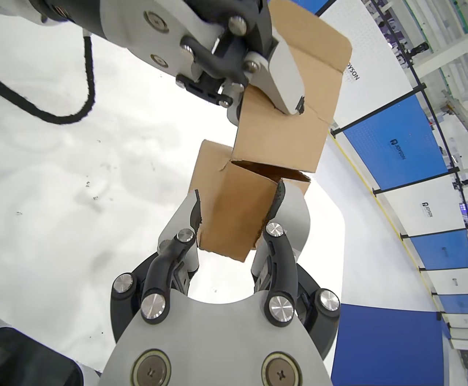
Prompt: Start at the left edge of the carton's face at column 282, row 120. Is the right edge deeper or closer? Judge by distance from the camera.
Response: deeper

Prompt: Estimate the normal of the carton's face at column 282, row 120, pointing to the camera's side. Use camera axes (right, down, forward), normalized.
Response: [0.30, 0.32, -0.90]

